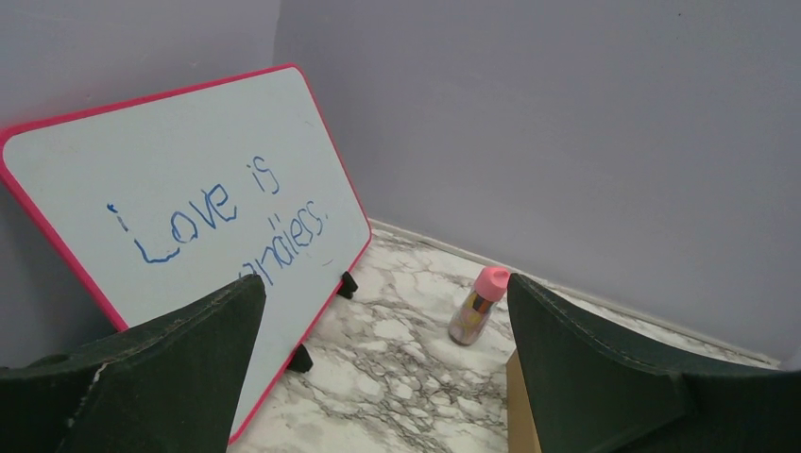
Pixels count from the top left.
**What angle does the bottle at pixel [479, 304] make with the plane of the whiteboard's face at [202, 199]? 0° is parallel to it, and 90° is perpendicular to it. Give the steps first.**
Ends: upper [502, 266]; lower [455, 342]
Axis, lower to upper (right, down, forward): [0.33, -0.80, -0.49]
Other normal: [0.90, -0.20, -0.39]
Result: 41°

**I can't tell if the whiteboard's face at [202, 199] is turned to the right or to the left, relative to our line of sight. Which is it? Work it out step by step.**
Normal (right, down, forward): [0.90, -0.20, -0.39]
Result: To the right

